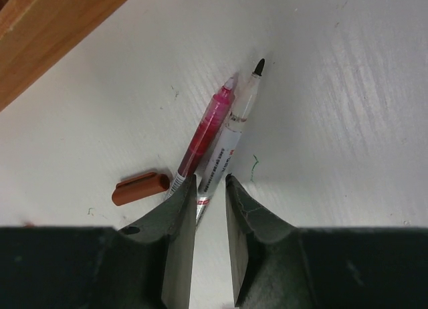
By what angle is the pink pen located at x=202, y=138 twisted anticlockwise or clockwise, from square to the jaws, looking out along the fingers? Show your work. Ends: upper x=237, y=74; lower x=168, y=201
Axis, lower to upper (right, down, forward): (0.45, -0.78, -0.42)
Fingers: (0.00, -0.79, 0.61)
Result: clockwise by 29°
